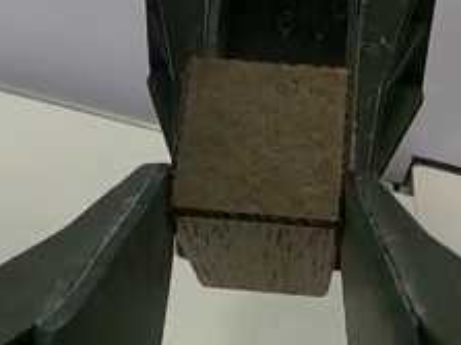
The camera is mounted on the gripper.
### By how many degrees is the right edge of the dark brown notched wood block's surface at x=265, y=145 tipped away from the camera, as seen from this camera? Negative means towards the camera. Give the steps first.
Normal (right, down, forward): [-0.07, -0.34, -0.94]
Result: -2

